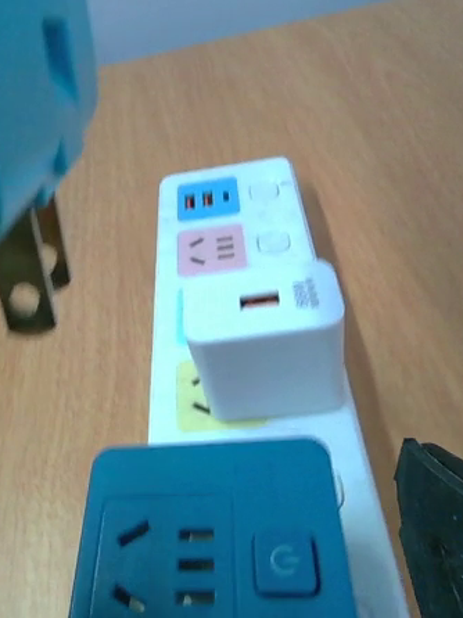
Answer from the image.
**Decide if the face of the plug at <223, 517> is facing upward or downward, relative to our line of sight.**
upward

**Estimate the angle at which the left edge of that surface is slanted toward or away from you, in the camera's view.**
7° away from me

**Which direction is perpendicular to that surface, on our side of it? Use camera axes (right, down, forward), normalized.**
(-0.11, -0.67, -0.74)

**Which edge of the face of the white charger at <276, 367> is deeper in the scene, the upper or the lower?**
the lower edge

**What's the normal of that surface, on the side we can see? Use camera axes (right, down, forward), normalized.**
(0.06, 0.75, -0.66)

